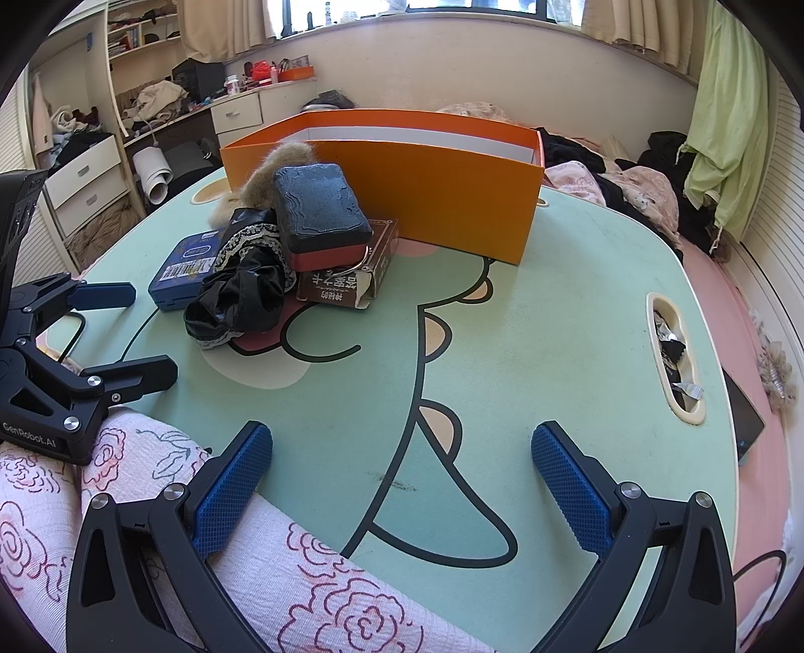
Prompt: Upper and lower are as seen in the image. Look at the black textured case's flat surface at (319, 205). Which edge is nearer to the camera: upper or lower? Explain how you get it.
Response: Normal (right, down, forward): x=0.33, y=-0.43, z=-0.84
Result: lower

